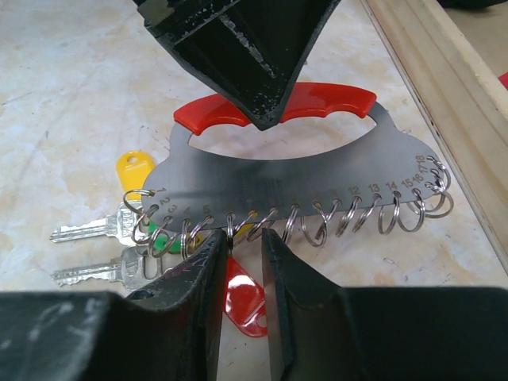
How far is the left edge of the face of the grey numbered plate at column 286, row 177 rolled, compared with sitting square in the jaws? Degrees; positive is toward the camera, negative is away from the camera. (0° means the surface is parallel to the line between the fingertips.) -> 0
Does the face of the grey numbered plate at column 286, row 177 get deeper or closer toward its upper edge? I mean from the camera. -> Deeper
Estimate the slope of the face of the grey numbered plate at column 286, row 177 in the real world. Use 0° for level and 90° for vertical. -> 7°
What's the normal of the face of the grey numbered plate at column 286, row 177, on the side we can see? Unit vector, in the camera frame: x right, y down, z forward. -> (0.01, -0.52, -0.85)
